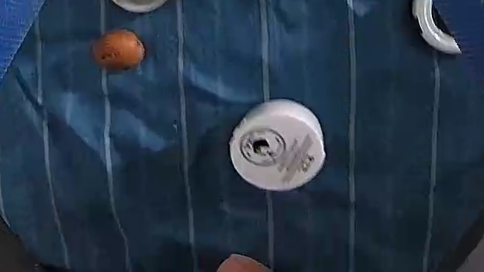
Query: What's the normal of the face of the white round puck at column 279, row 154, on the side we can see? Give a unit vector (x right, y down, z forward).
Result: (-0.16, 0.35, -0.92)
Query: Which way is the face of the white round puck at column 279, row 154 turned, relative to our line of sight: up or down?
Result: down
